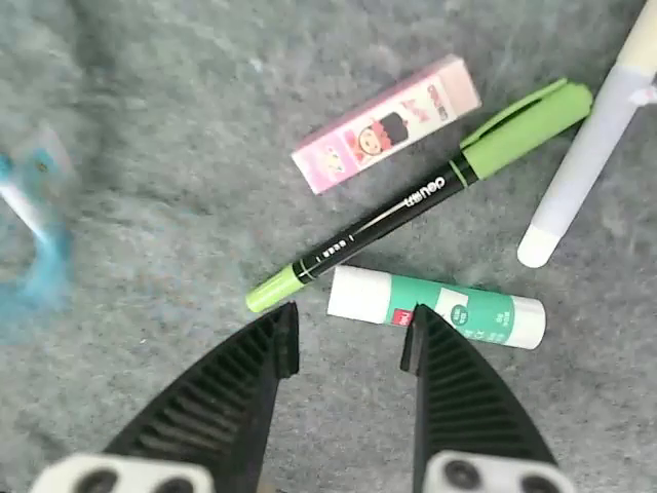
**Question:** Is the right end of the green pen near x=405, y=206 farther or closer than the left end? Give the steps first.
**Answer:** Ends: right x=587, y=88; left x=248, y=308
Axis, left to right (right, down, forward): (0.79, -0.52, -0.31)
Result: Closer

